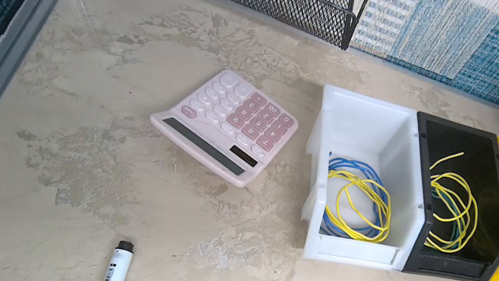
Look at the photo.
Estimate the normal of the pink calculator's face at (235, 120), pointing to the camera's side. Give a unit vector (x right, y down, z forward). (0.19, -0.66, -0.73)
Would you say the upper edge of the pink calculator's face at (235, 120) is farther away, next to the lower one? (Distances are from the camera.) yes
